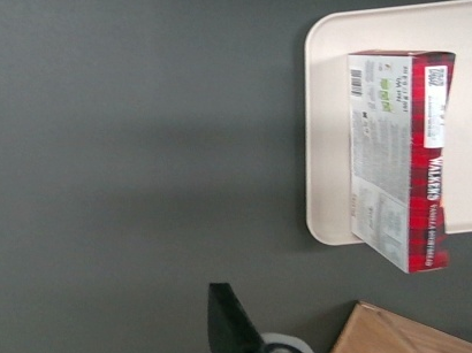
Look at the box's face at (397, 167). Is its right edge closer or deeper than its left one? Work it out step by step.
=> Normal (right, down, forward): [-0.96, 0.13, -0.26]
Result: Closer
